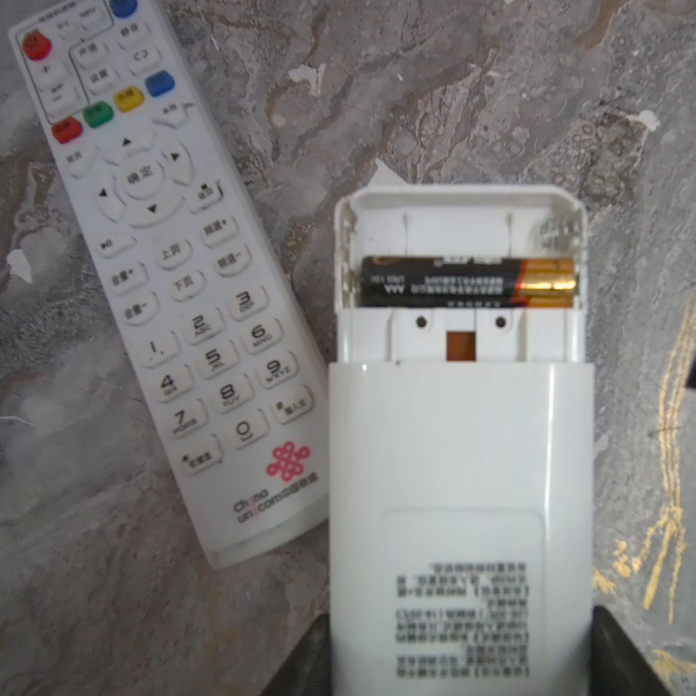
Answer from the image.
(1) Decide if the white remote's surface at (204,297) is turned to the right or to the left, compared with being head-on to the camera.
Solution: left
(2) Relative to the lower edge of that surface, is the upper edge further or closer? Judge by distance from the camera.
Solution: further
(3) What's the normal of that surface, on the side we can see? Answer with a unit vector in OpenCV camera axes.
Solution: x=-0.27, y=-0.24, z=-0.93
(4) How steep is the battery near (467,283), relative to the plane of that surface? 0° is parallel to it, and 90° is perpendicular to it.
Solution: 2°
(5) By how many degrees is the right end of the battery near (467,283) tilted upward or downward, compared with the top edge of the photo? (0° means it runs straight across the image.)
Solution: 0°
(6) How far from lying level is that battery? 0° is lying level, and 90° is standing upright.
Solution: 0°
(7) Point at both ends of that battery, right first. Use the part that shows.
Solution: (577,282) and (359,283)
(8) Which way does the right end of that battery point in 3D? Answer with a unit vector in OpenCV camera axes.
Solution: x=0.97, y=-0.02, z=-0.25
